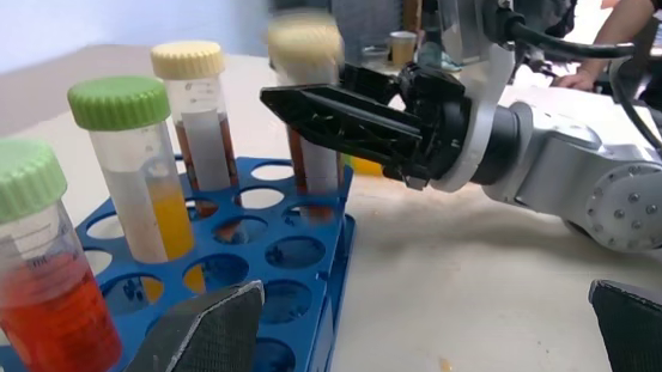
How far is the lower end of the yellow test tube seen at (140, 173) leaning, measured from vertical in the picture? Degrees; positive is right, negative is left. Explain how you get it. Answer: Ends: lower (166, 261); upper (113, 76)
Result: 16
